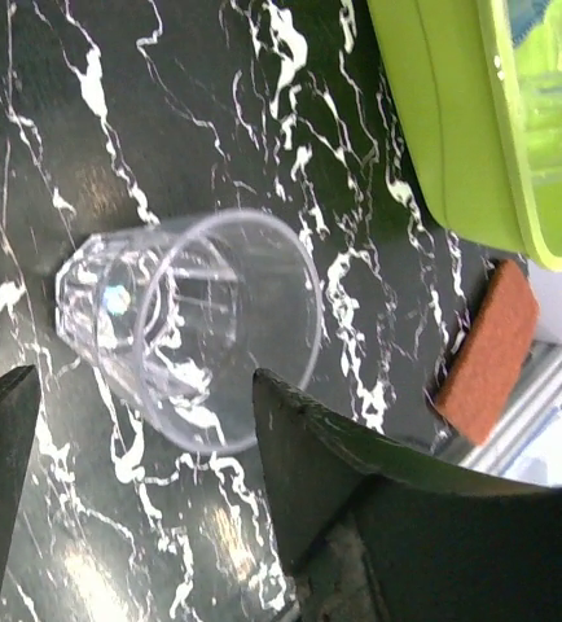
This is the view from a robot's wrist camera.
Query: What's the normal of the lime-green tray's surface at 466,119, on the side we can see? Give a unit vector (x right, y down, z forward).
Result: [-0.77, 0.57, -0.27]
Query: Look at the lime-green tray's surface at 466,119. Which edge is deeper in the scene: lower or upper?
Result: Lower
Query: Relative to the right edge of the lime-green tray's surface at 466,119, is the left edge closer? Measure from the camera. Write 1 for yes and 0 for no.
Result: 0
